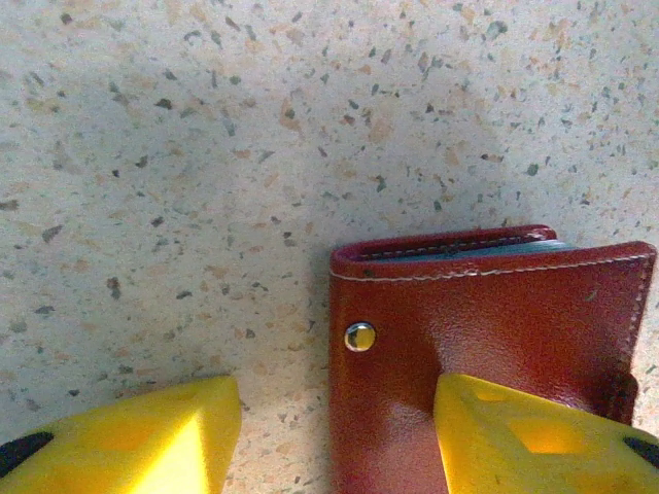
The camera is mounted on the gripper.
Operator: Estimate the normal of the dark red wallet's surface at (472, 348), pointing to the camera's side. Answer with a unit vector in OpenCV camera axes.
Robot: [0.21, 0.32, -0.92]
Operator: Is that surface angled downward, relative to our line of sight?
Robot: yes
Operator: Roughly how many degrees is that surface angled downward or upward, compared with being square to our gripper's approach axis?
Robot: 8° upward
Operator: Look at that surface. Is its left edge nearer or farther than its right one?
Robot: nearer
